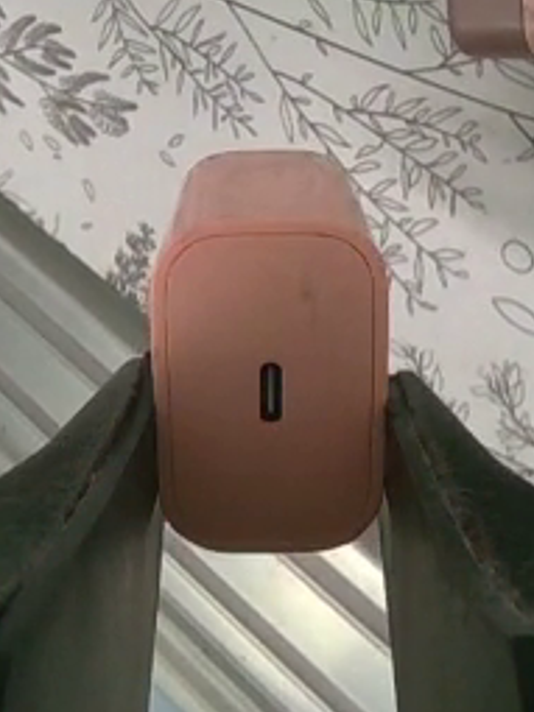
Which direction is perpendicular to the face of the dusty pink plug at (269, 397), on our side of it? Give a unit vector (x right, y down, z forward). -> x=0.00, y=0.27, z=-0.96
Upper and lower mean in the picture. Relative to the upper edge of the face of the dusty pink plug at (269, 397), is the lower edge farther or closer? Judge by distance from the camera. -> farther
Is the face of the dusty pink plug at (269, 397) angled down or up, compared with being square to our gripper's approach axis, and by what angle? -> up by 40°
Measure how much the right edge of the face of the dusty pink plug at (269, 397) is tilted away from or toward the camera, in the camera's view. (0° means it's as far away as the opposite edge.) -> 0°
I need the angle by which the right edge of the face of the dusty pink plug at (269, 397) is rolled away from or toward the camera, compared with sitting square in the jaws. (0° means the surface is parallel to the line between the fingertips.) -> away from the camera by 2°
